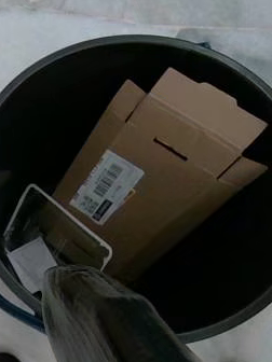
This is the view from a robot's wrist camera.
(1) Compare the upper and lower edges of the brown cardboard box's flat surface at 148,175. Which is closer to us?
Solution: Upper
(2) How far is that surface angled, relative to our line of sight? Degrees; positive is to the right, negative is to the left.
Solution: -22
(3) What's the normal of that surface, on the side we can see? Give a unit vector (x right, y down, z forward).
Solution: x=-0.35, y=0.47, z=-0.81
